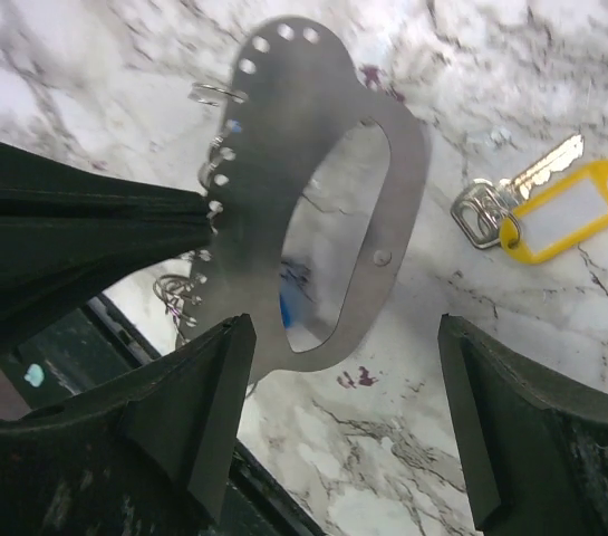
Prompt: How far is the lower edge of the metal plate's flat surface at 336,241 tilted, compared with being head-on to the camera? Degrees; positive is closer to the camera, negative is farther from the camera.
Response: -6

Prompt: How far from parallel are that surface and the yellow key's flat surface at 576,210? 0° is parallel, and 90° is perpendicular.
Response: 2°

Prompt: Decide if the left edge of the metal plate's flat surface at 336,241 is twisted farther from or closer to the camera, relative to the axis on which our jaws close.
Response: farther

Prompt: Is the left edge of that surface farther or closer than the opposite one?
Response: farther

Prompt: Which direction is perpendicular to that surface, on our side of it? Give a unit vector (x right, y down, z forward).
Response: (-0.58, 0.14, -0.80)

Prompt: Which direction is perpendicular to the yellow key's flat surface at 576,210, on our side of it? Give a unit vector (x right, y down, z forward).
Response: (-0.56, 0.12, -0.82)

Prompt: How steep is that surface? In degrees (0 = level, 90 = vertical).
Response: 2°

